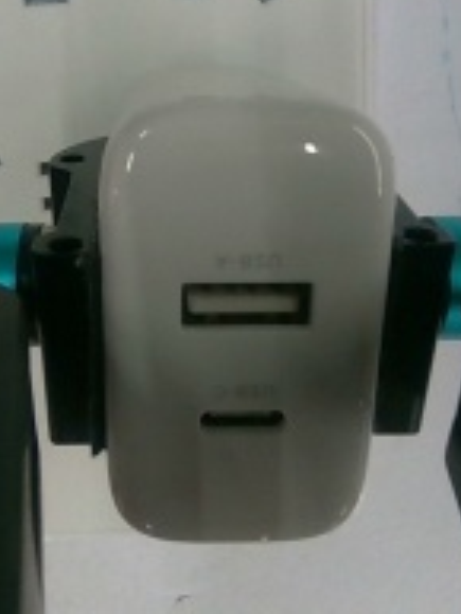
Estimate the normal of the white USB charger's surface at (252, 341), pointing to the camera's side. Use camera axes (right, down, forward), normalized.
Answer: x=0.09, y=0.40, z=-0.91
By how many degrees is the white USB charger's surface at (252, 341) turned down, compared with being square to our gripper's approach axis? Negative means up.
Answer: -1
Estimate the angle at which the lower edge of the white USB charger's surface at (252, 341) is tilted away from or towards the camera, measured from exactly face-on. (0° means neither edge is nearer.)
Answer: 26 degrees away
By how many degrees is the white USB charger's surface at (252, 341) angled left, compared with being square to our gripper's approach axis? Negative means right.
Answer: 1
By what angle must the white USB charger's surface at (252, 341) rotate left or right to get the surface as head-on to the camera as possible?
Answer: turn it 7 degrees left
